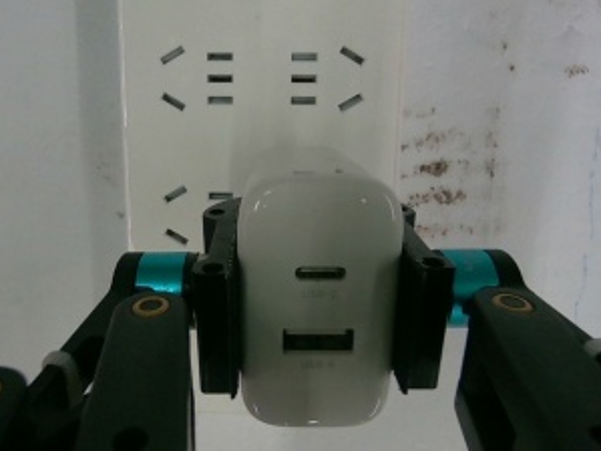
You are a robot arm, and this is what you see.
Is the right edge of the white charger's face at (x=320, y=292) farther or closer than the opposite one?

Farther.

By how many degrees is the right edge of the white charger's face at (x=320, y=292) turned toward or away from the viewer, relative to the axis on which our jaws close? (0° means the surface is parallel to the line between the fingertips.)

0 degrees.

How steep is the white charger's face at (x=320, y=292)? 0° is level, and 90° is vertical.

3 degrees.

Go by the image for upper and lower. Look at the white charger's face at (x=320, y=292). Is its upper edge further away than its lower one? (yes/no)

No.

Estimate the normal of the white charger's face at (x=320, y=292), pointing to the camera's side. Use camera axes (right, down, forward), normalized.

(0.10, 0.25, -0.96)

